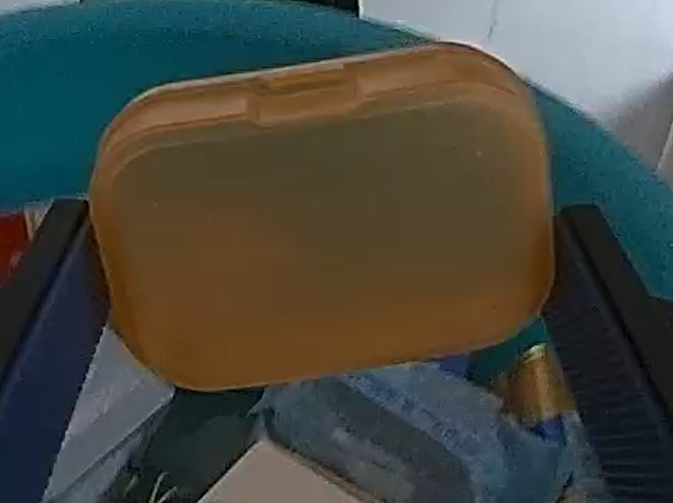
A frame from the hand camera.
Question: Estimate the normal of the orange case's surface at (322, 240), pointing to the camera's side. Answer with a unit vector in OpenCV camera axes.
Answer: (0.05, 0.43, -0.90)

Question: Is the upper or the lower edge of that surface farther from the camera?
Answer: lower

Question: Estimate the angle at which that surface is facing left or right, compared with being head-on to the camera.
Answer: right by 2 deg

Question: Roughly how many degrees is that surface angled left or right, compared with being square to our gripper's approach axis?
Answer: right by 1 deg

